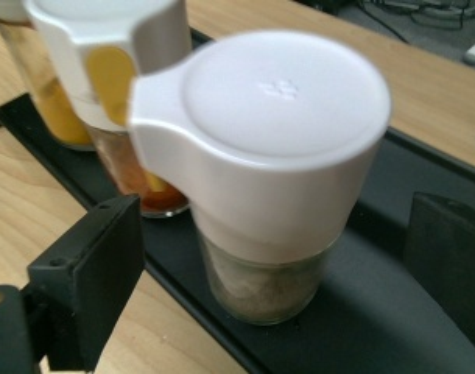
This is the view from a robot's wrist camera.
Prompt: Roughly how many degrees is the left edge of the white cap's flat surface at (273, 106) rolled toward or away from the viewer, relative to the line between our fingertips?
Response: 0°.

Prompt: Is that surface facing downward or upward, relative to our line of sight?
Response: Up.

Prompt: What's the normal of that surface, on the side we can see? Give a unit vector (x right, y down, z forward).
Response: (-0.01, -0.57, -0.82)

